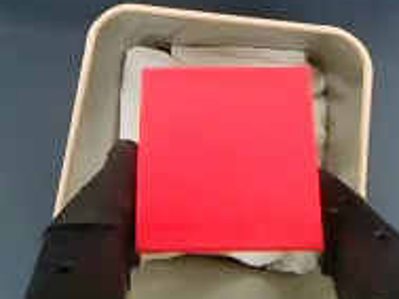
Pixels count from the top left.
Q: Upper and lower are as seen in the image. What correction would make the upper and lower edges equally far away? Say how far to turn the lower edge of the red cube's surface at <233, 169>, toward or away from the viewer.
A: turn it away from the viewer by 1°
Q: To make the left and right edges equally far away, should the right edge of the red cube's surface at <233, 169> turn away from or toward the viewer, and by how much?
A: turn it toward the viewer by 3°
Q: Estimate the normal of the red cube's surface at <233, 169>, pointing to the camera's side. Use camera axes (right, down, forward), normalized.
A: x=-0.01, y=-0.06, z=-1.00
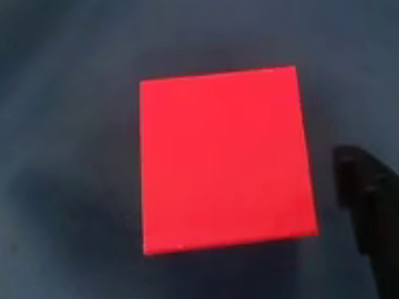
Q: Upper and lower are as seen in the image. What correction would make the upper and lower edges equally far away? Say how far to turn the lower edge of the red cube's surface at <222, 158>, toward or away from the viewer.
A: turn it away from the viewer by 6°
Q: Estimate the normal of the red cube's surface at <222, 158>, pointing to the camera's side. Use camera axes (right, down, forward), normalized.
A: x=-0.13, y=-0.13, z=-0.98
